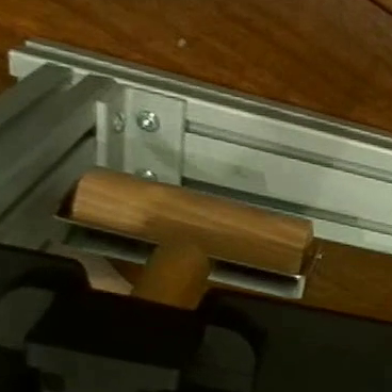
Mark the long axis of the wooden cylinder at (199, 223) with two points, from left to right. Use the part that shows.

(75, 189) and (308, 252)

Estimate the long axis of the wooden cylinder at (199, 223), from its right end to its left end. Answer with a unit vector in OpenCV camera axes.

[-0.95, -0.25, 0.18]

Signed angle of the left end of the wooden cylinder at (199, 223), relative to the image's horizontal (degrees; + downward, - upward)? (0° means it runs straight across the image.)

-15

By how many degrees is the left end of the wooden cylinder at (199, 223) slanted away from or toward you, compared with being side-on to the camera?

10 degrees away

